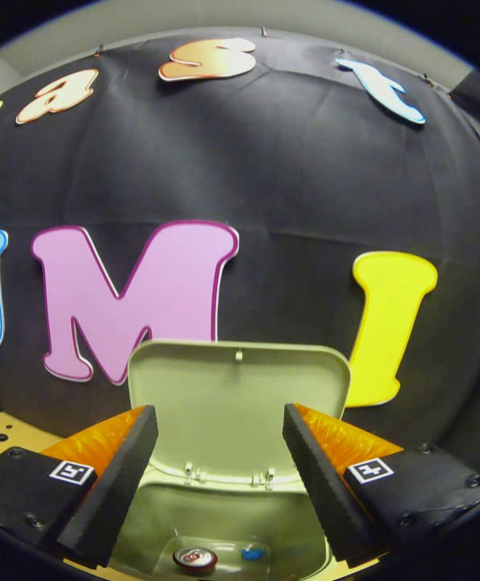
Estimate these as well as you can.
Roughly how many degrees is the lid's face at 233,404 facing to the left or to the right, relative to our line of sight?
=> left by 6 degrees
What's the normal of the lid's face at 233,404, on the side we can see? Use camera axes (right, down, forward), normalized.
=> [-0.06, 0.03, -1.00]
